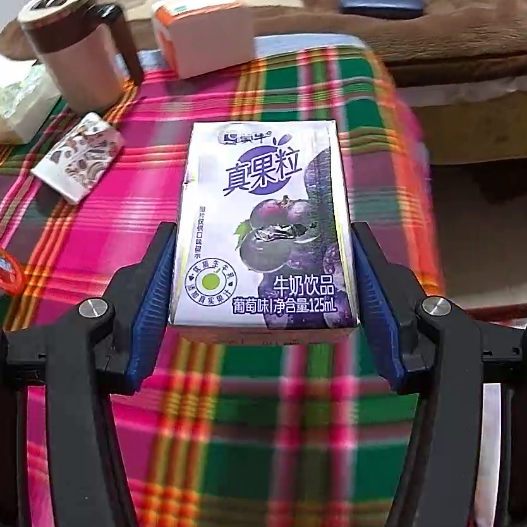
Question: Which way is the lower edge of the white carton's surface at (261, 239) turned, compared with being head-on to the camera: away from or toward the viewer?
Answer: Toward

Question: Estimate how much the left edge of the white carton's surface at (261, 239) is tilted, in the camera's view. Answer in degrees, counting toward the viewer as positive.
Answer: -3

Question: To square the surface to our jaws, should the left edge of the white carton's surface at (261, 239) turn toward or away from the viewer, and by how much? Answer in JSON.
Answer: {"turn": "toward", "degrees": 3}

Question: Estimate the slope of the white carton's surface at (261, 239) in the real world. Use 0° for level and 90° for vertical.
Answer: 12°

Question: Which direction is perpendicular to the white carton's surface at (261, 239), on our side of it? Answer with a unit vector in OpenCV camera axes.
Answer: [-0.04, -0.36, -0.93]

